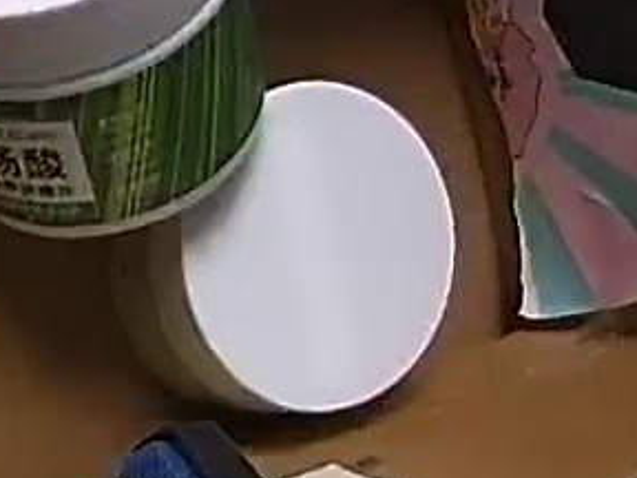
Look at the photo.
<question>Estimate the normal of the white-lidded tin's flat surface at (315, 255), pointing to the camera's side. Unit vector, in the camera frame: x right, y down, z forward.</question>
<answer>[0.49, -0.07, -0.87]</answer>
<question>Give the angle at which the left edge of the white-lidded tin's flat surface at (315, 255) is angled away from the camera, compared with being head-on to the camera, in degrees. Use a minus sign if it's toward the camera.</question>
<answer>-30</answer>
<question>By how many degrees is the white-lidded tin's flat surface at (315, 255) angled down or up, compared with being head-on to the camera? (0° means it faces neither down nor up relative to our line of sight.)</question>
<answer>up by 4°</answer>
